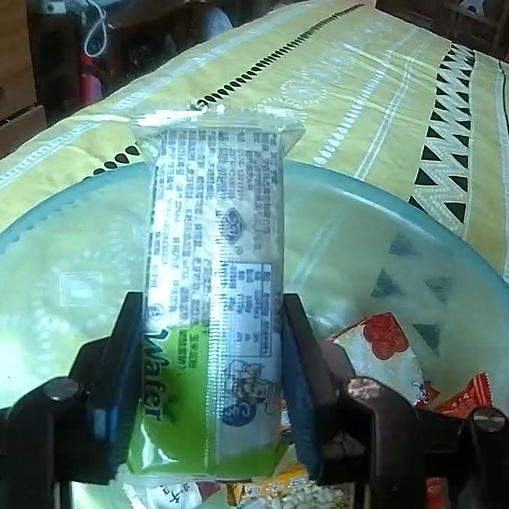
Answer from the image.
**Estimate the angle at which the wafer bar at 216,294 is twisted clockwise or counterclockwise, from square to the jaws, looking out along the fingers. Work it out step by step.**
Ends: upper 225,107; lower 205,479
Axis, lower to upper (right, down, forward): [0.03, -0.98, 0.19]
Fingers: [-0.12, -0.37, 0.92]
Result: clockwise by 4°

